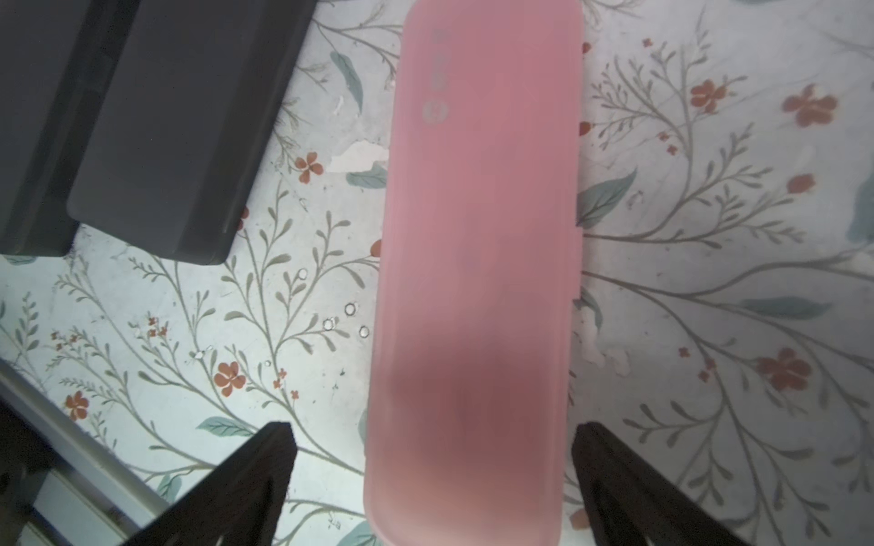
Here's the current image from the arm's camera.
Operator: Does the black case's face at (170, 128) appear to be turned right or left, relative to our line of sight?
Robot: left
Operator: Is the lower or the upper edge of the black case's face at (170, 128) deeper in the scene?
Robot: the upper edge
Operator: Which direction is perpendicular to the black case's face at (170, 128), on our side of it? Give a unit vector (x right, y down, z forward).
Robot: (-0.09, -0.09, -0.99)
